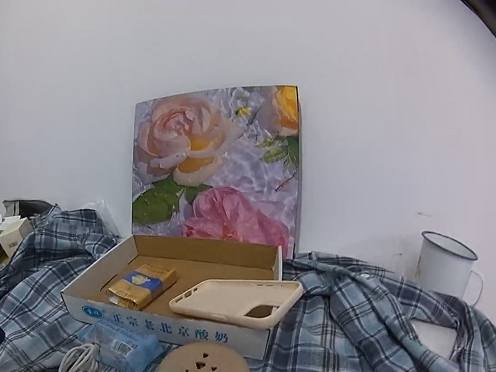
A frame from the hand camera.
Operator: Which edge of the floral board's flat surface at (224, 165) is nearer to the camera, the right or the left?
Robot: right
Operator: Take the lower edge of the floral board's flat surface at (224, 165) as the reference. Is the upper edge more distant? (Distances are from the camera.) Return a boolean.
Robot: true
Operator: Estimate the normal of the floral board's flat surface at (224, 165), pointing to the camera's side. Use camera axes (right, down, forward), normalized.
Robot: x=-0.24, y=-0.10, z=-0.97
